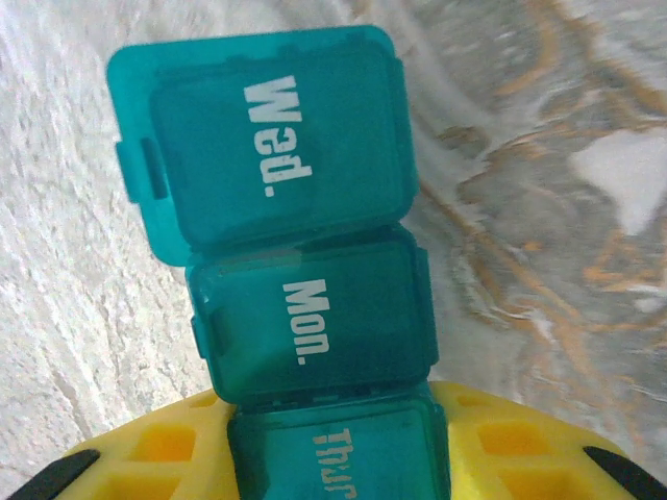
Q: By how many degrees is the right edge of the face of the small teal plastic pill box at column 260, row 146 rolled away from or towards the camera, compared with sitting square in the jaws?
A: 0 degrees
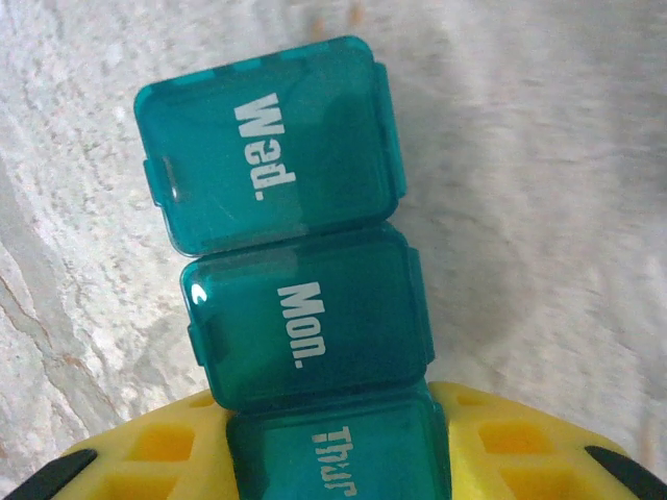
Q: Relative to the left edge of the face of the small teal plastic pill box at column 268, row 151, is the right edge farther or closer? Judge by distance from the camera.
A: Closer
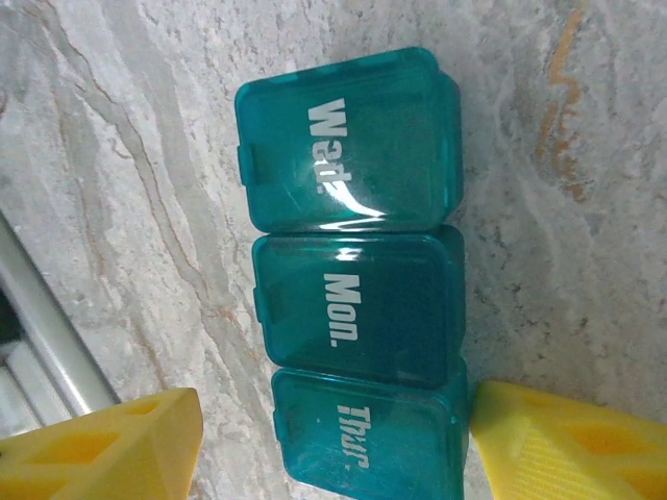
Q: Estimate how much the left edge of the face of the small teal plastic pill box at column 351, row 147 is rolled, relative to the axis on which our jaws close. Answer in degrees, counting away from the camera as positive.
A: 24
